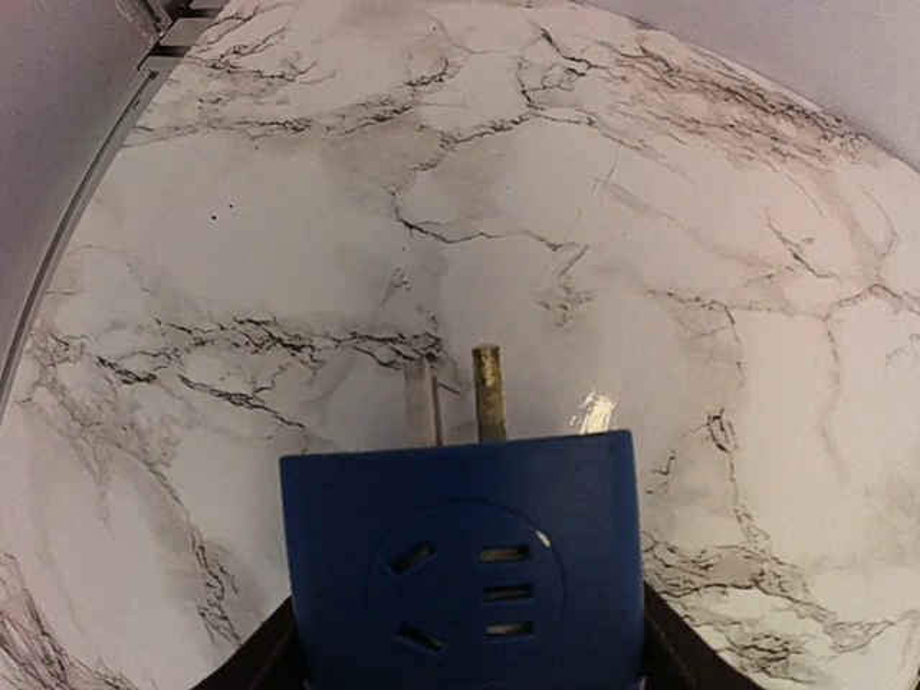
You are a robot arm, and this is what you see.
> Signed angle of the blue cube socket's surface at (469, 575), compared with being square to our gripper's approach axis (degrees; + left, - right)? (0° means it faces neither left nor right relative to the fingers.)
1
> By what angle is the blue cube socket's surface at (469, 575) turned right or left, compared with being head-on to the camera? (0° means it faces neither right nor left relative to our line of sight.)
2 degrees left
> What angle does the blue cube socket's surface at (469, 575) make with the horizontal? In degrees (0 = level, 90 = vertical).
0 degrees
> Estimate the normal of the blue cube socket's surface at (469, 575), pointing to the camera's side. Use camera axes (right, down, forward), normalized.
(-0.04, -0.20, -0.98)
